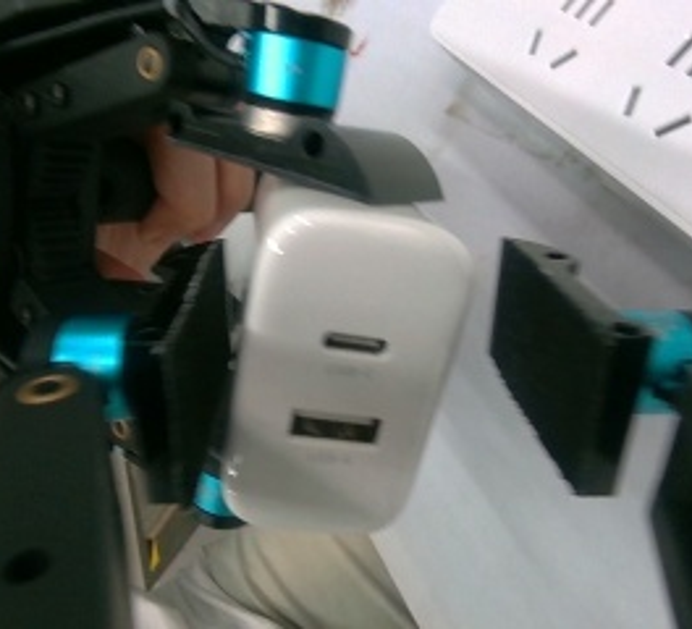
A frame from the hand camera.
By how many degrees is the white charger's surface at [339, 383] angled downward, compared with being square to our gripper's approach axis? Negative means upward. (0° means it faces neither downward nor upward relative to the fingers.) 3
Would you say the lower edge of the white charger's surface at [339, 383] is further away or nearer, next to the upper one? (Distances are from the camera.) further away
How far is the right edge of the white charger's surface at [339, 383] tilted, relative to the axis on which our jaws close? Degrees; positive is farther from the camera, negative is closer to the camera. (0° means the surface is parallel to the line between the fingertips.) 0
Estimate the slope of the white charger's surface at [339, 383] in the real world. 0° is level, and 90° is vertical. 63°
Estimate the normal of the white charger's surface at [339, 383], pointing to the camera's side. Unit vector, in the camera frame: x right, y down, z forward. (0.05, 0.36, -0.93)
